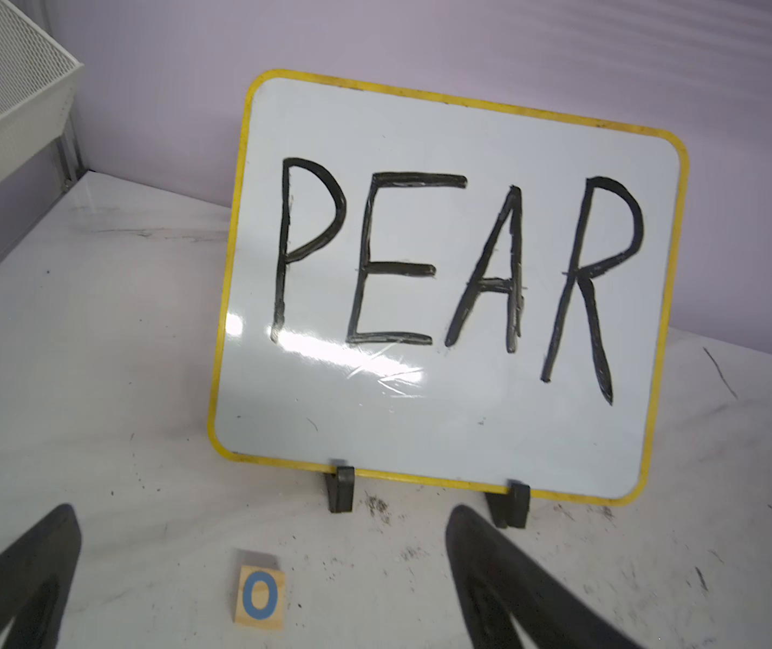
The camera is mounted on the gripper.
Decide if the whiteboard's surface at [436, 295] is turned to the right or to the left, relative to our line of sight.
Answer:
to the right
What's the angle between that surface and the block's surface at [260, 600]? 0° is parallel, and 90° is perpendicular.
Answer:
40°
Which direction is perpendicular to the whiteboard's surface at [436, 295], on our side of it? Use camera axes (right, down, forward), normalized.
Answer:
(0.34, 0.02, -0.94)
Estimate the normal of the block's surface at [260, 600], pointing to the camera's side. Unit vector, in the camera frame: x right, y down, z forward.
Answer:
(0.36, -0.62, -0.70)
